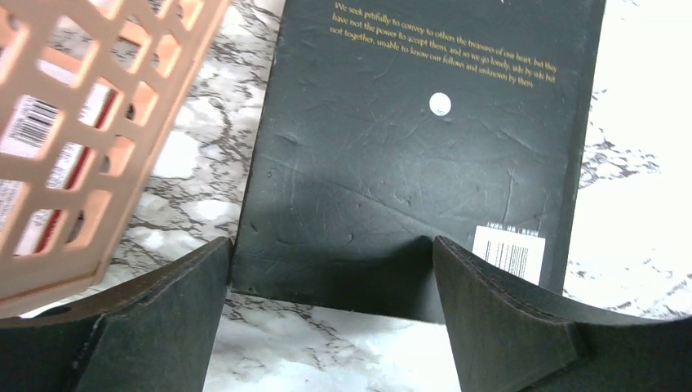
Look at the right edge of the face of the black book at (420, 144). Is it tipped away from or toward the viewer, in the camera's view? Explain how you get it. Normal (right, down, forward): (0.15, -0.04, -0.99)
Result: away
